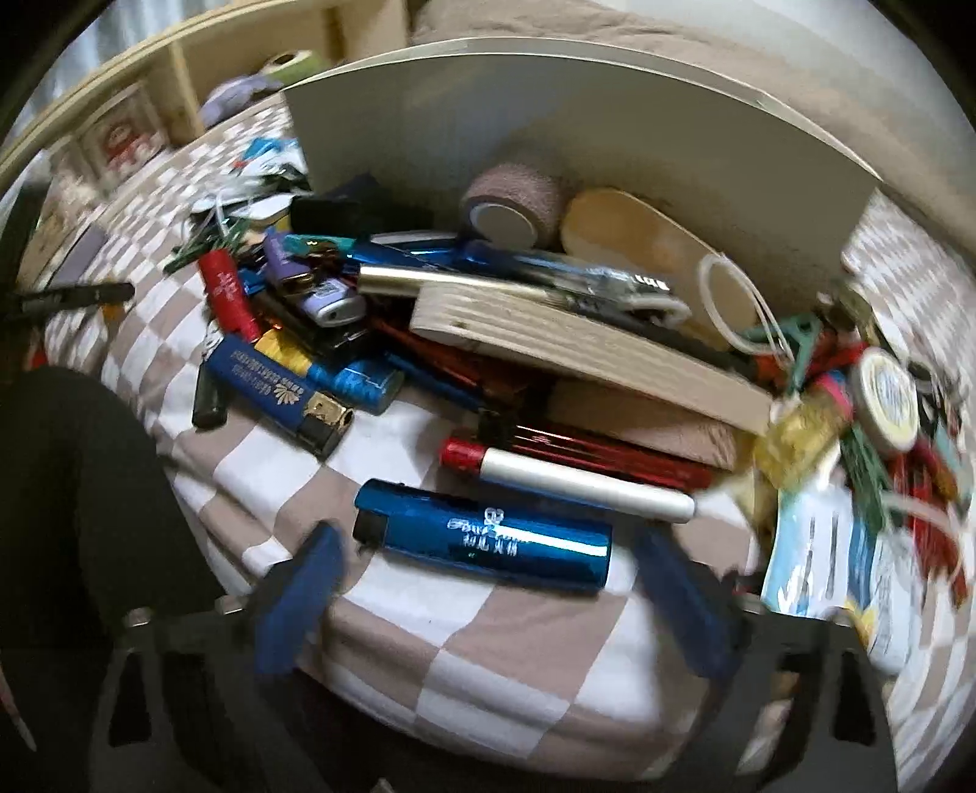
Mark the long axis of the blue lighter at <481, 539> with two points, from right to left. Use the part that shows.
<611, 564> and <353, 505>
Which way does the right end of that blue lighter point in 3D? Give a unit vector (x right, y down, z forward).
(0.97, 0.17, -0.18)
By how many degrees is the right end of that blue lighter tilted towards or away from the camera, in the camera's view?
8 degrees towards the camera
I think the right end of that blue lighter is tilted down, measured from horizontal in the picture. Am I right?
Yes
